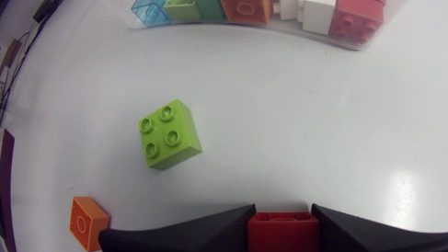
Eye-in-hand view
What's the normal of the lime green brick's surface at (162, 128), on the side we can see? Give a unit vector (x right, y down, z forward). x=-0.28, y=-0.27, z=-0.92
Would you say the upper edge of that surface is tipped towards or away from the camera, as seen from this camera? Away from the camera
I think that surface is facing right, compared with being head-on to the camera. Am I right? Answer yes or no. No
